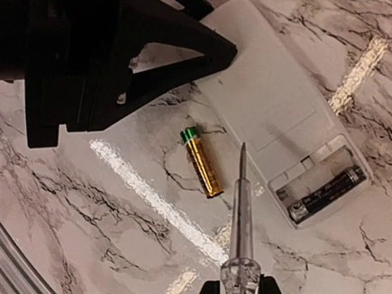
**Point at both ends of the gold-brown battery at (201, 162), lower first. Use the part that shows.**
(216, 195) and (186, 128)

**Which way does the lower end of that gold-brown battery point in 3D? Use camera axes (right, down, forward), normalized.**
x=0.39, y=0.91, z=-0.12

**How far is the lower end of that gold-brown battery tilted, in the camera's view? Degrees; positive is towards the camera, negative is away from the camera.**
4

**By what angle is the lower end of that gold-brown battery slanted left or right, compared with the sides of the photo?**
Right by 23 deg

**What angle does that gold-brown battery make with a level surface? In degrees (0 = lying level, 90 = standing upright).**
0 deg

